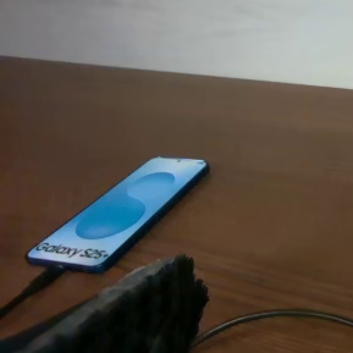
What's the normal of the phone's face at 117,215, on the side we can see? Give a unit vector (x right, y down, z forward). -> (-0.25, -0.82, -0.51)
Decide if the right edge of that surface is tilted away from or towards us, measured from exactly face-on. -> Towards us.
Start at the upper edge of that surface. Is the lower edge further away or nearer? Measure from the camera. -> Nearer.
